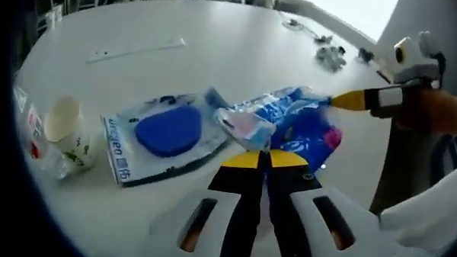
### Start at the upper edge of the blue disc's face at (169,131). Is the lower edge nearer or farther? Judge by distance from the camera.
nearer

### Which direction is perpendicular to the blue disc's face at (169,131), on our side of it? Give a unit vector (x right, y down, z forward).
[0.19, -0.58, -0.80]

